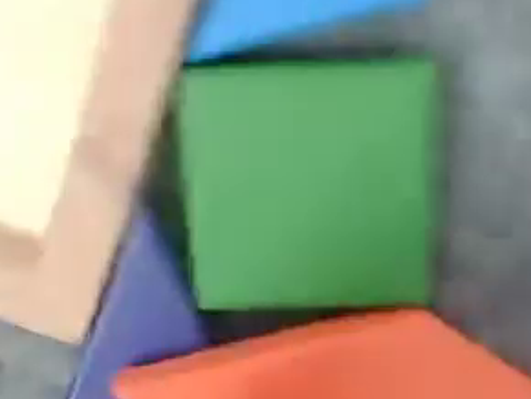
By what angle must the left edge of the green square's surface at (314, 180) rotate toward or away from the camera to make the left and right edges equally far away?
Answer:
0 degrees
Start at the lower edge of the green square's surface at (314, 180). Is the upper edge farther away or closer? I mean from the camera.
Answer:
closer
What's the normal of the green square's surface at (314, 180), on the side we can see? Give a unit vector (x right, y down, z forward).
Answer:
[-0.06, 0.34, -0.94]
